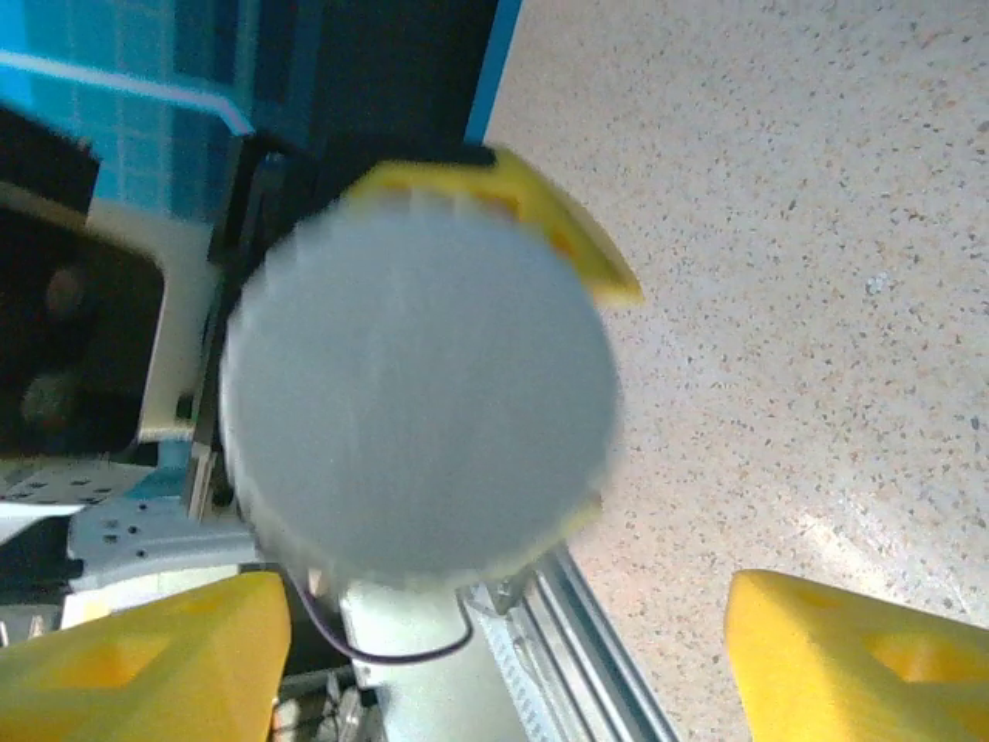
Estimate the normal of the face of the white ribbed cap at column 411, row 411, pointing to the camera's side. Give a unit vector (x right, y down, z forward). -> x=0.01, y=-0.07, z=-1.00
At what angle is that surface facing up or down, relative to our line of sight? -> 0°.
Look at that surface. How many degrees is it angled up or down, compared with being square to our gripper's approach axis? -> 29° up.
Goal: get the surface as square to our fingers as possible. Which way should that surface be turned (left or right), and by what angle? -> Turn it 1° left.
